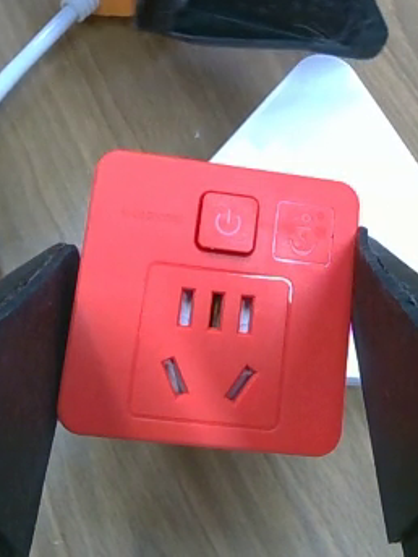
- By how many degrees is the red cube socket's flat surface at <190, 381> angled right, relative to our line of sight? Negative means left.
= 2
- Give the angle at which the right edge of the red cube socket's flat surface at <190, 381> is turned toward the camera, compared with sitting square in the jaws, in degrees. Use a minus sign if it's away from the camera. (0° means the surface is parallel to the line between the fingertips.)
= -7
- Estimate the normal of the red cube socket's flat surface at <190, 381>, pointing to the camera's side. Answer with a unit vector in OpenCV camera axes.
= x=0.07, y=-0.09, z=-0.99
